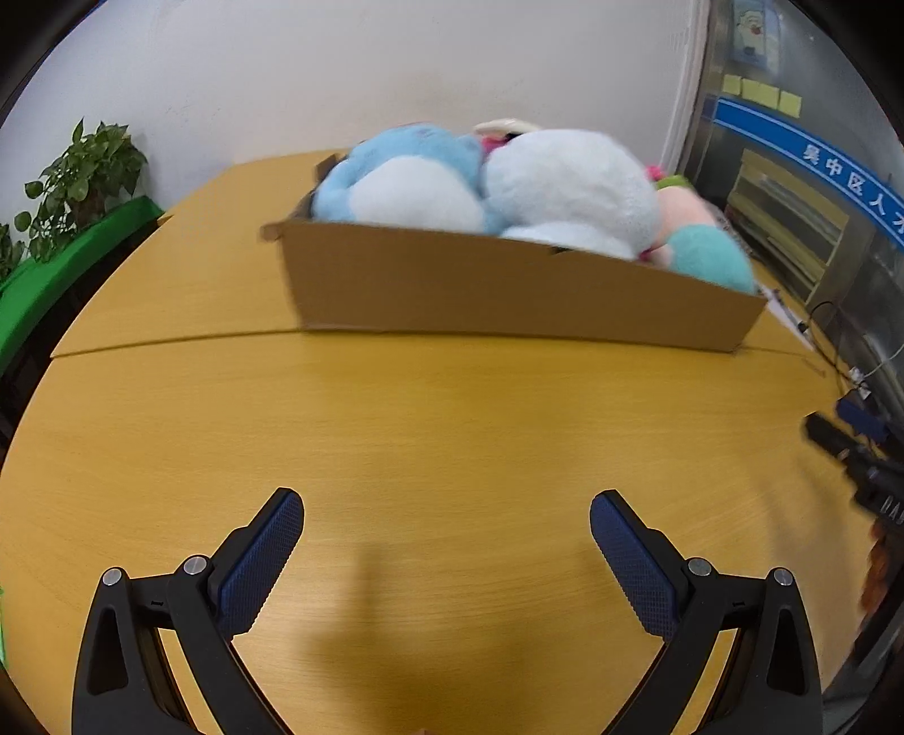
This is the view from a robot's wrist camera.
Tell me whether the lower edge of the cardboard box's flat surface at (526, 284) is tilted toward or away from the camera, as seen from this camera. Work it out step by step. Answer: Normal (right, down, forward): x=0.08, y=0.77, z=-0.63
Result: away
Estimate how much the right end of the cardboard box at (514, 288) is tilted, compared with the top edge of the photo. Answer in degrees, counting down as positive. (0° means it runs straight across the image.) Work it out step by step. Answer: Ends: right (761, 333); left (259, 283)
Result: 6
